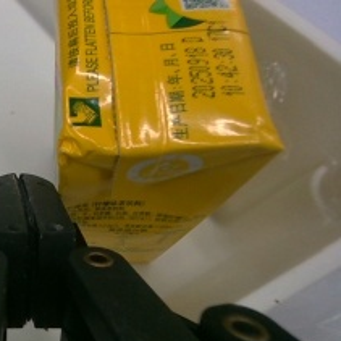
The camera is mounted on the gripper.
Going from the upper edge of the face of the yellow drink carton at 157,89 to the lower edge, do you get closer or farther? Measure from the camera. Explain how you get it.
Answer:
Normal (right, down, forward): x=0.22, y=-0.36, z=-0.91
Result: Closer.
